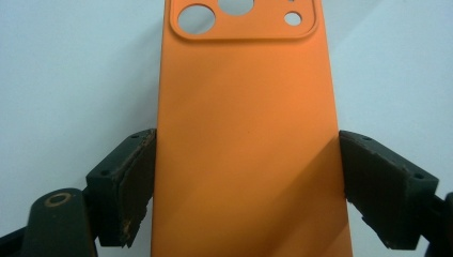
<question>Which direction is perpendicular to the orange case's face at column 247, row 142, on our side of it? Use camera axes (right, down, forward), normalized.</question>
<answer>[0.00, -0.21, -0.98]</answer>
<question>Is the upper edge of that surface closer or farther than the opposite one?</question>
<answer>farther</answer>
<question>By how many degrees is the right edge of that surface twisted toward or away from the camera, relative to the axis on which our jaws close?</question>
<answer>0 deg</answer>
